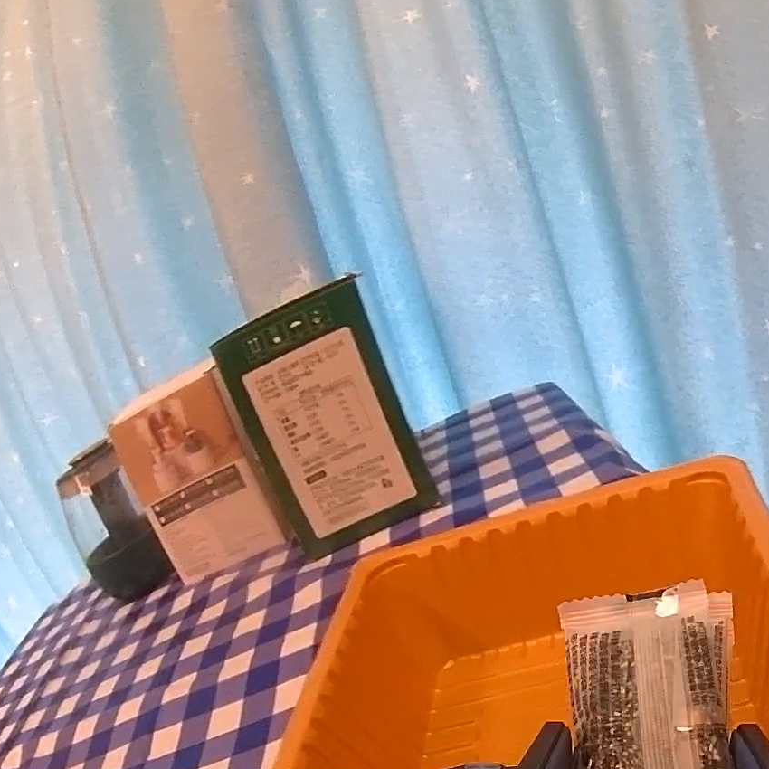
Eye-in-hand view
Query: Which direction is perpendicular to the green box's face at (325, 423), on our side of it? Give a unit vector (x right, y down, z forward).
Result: x=-0.01, y=0.17, z=-0.98
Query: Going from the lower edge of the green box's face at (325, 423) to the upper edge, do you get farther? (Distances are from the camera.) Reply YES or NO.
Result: NO
